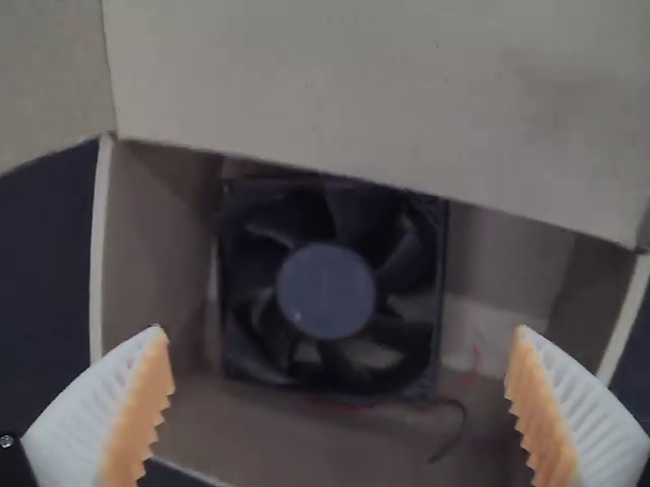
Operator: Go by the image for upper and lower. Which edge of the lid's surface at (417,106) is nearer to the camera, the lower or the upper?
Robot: upper
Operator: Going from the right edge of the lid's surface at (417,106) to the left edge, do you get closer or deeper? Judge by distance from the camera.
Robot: deeper
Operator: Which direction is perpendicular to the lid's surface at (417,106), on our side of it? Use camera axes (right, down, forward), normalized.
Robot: [-0.32, 0.53, -0.78]
